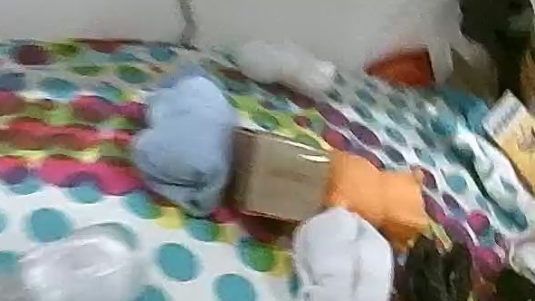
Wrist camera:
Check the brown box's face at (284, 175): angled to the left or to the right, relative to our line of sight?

to the right

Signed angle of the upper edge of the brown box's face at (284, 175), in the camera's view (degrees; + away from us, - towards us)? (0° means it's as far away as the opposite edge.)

1

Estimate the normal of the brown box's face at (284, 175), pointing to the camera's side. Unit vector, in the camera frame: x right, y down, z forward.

(0.34, -0.07, -0.94)

